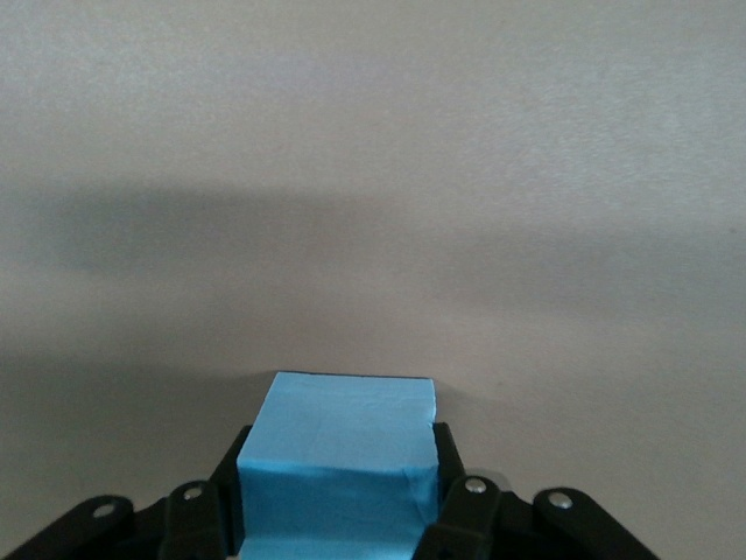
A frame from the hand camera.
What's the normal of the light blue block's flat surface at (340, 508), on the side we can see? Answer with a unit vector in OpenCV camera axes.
[-0.03, 0.15, -0.99]
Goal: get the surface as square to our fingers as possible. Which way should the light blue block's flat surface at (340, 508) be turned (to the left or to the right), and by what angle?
Turn it right by 2 deg
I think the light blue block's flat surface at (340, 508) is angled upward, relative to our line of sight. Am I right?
No
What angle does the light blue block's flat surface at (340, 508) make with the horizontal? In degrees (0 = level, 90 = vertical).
3 deg
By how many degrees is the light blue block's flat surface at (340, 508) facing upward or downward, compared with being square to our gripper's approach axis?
Down by 2 deg
